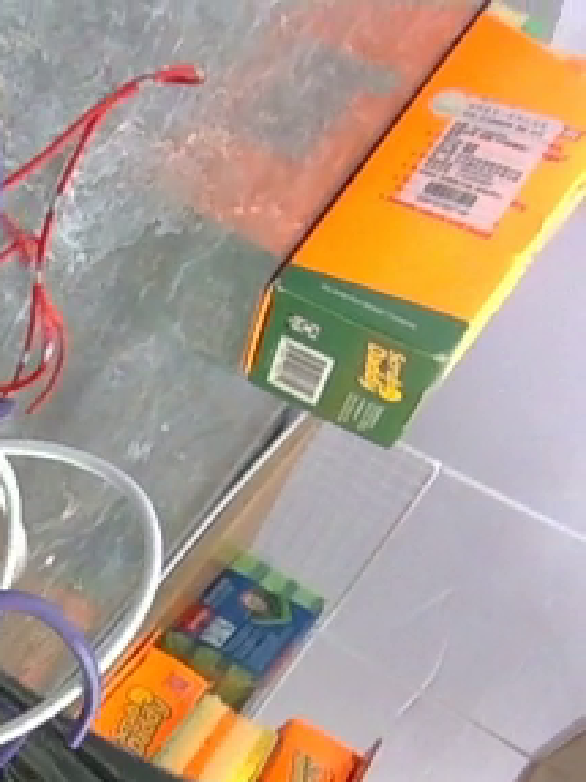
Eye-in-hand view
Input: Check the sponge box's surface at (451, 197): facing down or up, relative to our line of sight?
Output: Up
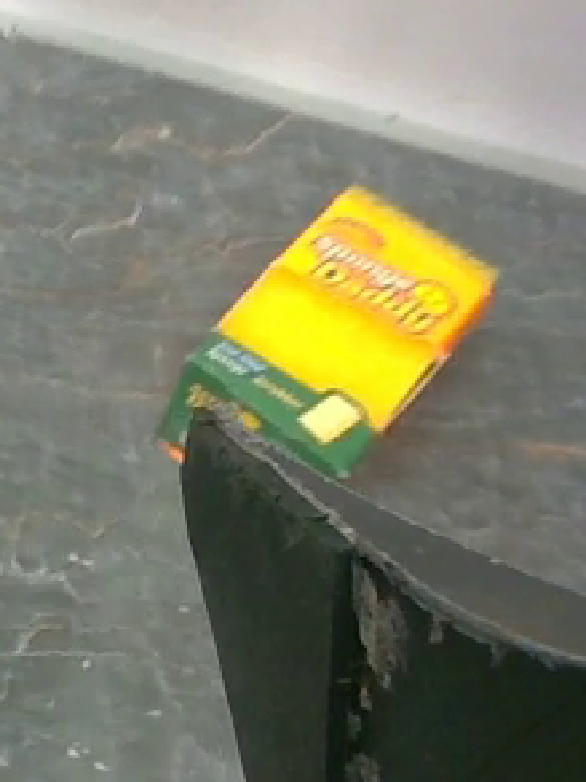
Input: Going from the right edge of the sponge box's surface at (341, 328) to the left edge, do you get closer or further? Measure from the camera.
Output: Closer
